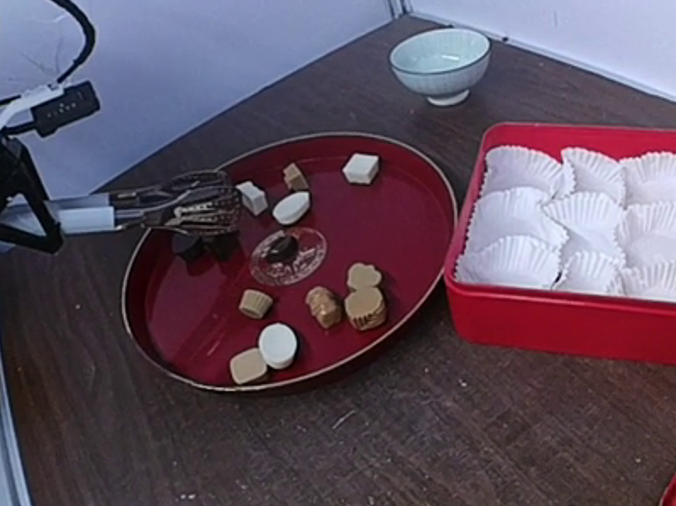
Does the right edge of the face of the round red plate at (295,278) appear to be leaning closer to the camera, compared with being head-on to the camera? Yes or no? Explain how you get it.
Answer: Normal (right, down, forward): [-0.27, -0.69, -0.67]
Result: yes
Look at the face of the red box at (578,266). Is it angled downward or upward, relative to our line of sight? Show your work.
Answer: Normal (right, down, forward): [-0.25, -0.67, -0.70]
Result: upward
